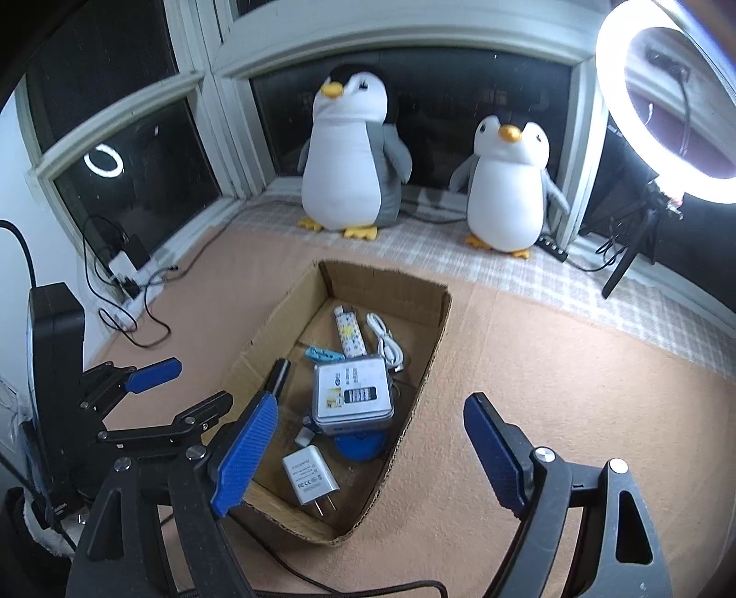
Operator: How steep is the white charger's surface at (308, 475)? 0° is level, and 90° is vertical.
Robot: 2°
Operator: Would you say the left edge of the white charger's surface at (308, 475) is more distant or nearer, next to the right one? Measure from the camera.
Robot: more distant
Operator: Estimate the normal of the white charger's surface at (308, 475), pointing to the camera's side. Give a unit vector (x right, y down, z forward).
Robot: (-0.14, -0.65, -0.75)
